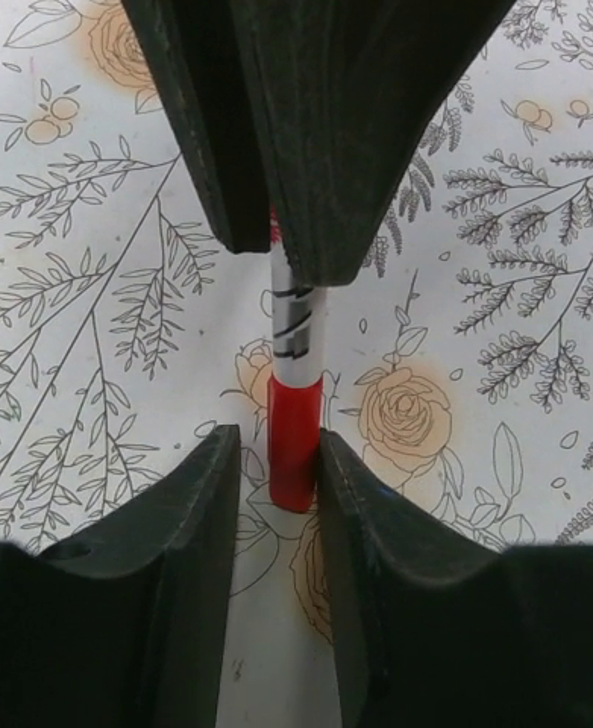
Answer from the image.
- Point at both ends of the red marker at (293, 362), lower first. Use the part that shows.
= (297, 511) and (288, 212)
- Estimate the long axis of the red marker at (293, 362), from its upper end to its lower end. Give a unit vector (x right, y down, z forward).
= [0.02, 0.72, 0.69]
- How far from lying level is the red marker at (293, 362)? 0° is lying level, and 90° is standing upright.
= 61 degrees
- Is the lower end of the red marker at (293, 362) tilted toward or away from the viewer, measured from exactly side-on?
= away
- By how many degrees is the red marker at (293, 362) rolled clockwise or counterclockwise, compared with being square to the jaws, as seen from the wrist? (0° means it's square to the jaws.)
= 2 degrees CCW
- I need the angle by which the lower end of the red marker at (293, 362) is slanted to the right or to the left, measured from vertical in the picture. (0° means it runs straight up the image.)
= 2 degrees right
